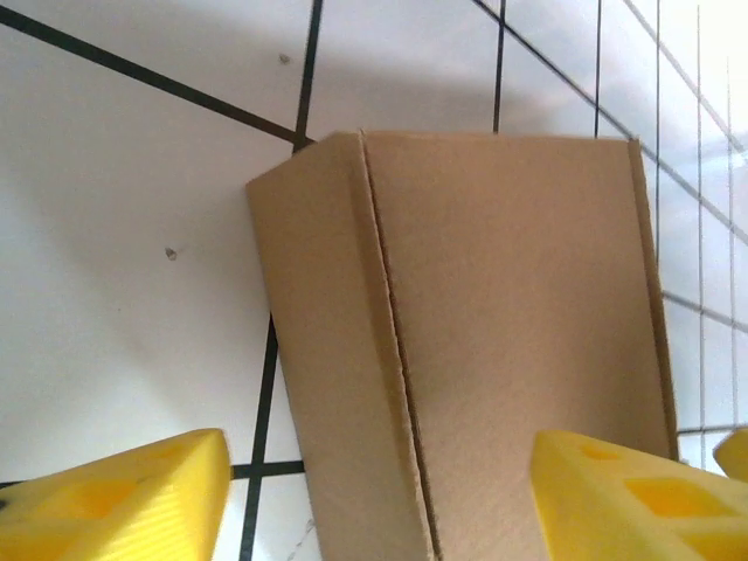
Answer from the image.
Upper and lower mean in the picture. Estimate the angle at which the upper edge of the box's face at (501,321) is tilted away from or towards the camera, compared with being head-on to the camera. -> 0 deg
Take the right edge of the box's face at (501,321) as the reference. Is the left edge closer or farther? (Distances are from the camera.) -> Closer
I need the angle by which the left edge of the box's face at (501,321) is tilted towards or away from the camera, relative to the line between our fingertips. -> Towards the camera by 39 deg
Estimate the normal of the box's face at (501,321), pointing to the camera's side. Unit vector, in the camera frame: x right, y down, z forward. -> x=0.63, y=-0.07, z=-0.78
